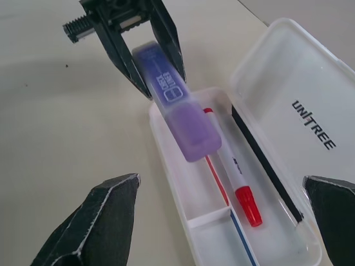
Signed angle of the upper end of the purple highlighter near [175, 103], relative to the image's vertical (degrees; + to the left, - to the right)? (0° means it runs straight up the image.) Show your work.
Ends: upper [141, 44]; lower [206, 156]
Result: 30
